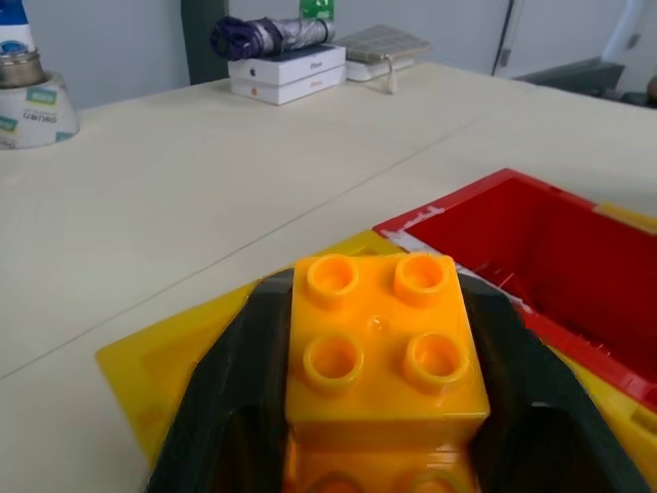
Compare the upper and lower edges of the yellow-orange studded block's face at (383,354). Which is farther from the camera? Upper
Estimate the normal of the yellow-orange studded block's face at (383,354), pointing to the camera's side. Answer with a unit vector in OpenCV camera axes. (-0.07, -0.69, -0.72)
